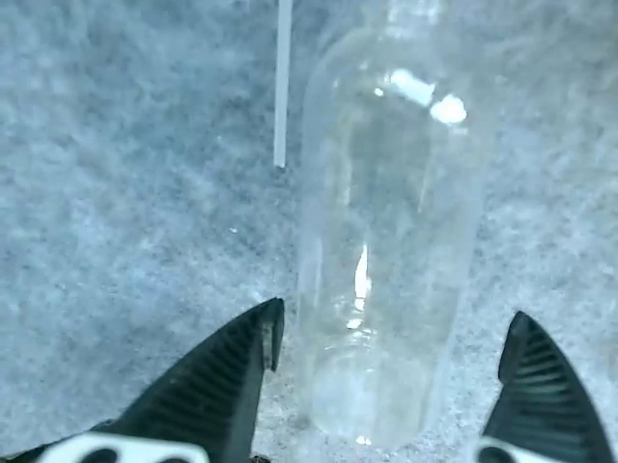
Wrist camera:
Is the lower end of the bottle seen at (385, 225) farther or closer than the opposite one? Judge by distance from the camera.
Farther
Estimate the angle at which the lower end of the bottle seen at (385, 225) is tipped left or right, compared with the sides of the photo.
Left by 5°
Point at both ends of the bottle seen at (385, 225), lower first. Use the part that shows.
(366, 444) and (405, 0)
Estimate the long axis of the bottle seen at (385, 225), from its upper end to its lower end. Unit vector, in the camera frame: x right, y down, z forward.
(-0.02, 0.93, 0.37)
